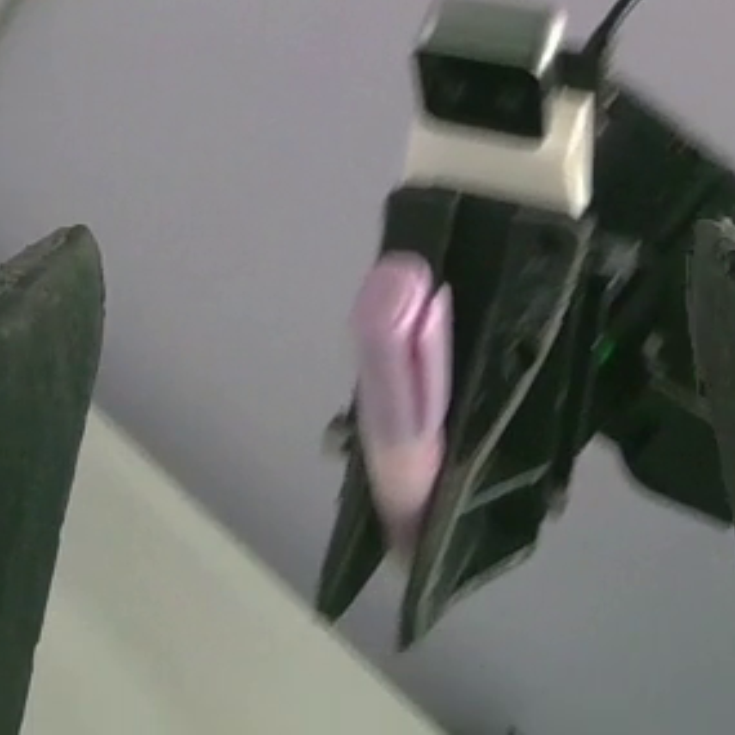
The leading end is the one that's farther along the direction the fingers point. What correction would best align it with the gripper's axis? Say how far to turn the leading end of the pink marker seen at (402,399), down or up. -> turn it down by 73 degrees
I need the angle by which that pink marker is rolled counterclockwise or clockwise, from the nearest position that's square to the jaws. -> clockwise by 1 degree
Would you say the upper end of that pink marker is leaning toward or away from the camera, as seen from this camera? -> toward the camera
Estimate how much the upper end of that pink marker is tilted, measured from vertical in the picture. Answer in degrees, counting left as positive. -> -1
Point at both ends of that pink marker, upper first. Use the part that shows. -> (405,253) and (398,553)
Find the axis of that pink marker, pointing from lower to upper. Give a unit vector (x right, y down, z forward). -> x=0.00, y=-0.69, z=-0.72
